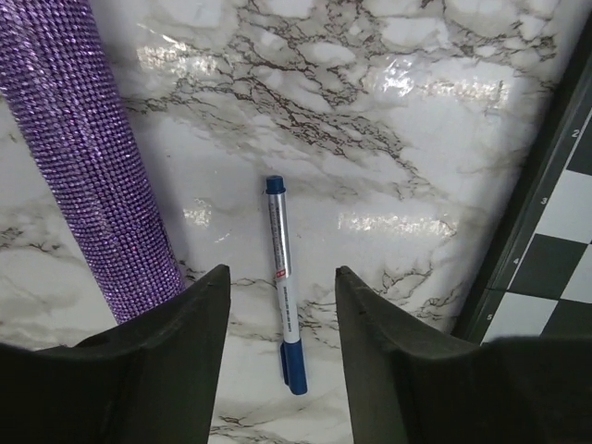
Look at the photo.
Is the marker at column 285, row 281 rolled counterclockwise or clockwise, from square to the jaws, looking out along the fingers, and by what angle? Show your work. Ends: upper column 274, row 175; lower column 297, row 395
Axis, lower to upper (right, down, forward): [-0.08, -0.93, -0.35]
Fingers: [0.00, -0.76, 0.65]
Result: CCW by 5 deg
